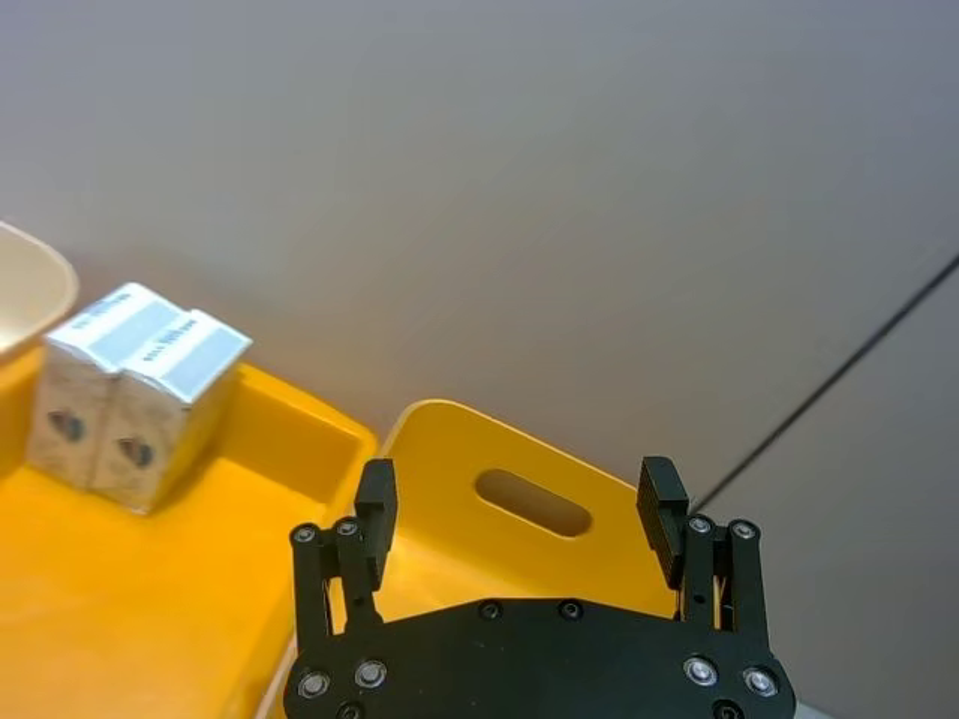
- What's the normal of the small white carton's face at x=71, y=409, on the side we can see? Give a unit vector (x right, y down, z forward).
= (-0.16, 0.53, -0.84)
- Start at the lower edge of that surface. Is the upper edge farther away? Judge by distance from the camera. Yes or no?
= No.
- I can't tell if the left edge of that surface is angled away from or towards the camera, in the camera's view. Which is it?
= Away.
